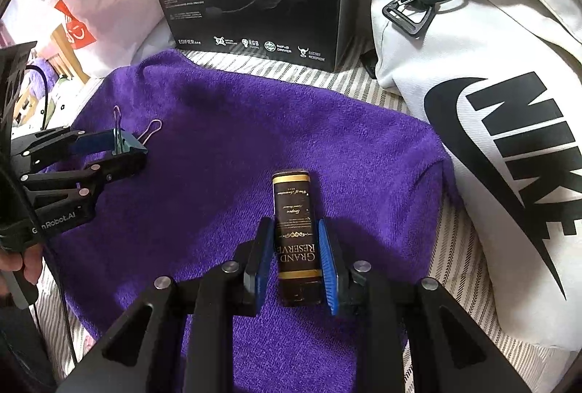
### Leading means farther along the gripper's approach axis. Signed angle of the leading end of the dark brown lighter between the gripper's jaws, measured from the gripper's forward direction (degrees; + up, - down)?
47

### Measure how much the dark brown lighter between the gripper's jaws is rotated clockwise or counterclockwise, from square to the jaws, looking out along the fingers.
Counterclockwise by 7 deg.

